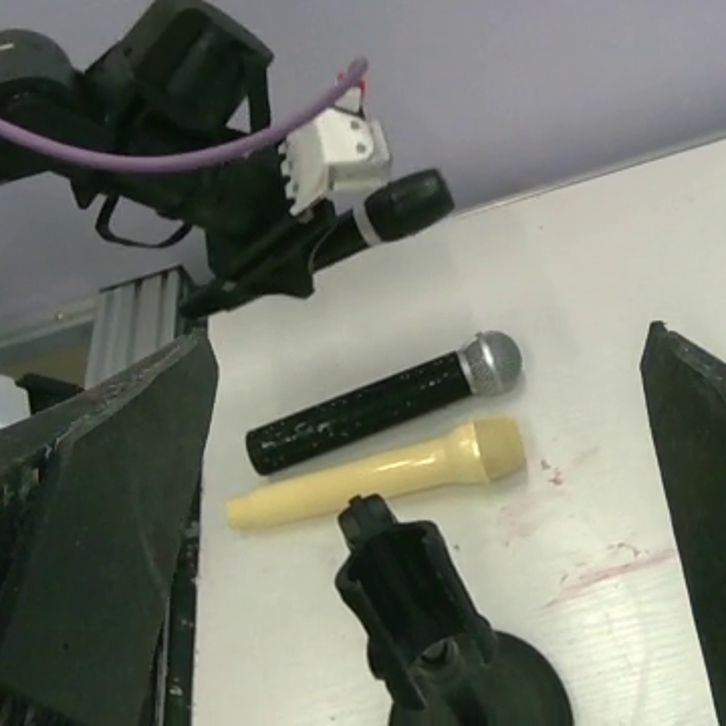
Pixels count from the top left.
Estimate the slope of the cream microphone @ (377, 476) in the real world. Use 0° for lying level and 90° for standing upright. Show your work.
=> Ends: right (521, 440); left (226, 514)
Axis, left to right (right, down, forward): x=0.93, y=-0.25, z=-0.28
Up: x=-0.30, y=-0.58, z=-0.76
Result: 4°
